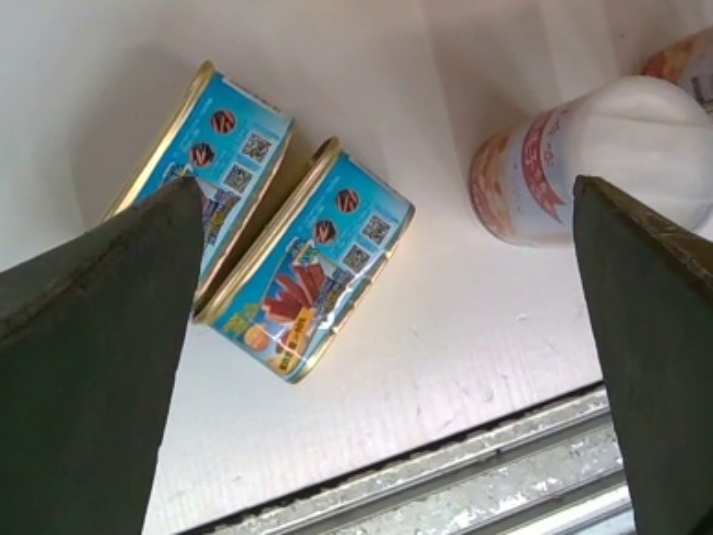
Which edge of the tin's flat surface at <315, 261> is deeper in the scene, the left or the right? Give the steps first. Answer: Normal (right, down, forward): x=0.22, y=0.04, z=-0.98
Result: The right edge
